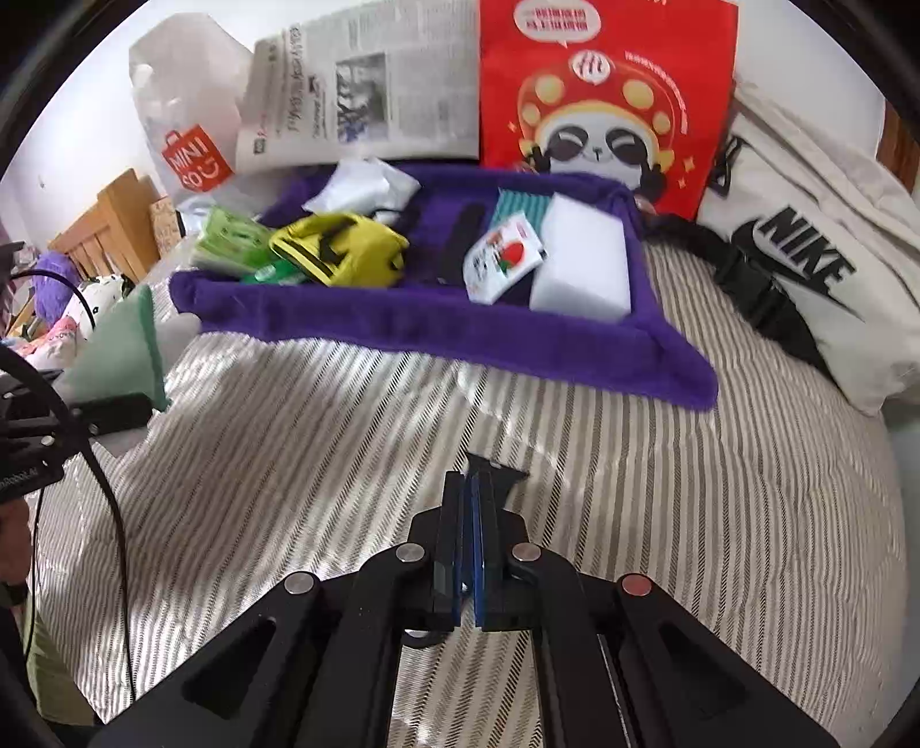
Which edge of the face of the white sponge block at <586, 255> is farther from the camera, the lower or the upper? upper
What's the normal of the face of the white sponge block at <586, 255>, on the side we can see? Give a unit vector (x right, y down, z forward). x=0.05, y=-0.40, z=-0.92
